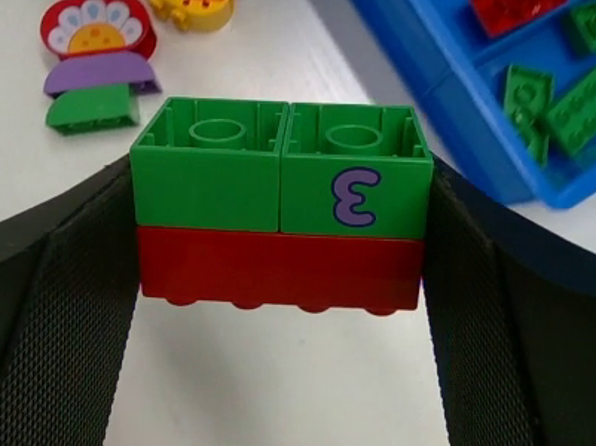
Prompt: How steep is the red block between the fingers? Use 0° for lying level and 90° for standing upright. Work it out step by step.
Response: Ends: left (x=134, y=261); right (x=422, y=280)
Axis, right to left (right, down, forward): x=-1.00, y=-0.06, z=0.02
Up: x=0.07, y=-0.05, z=-1.00
Result: 5 deg

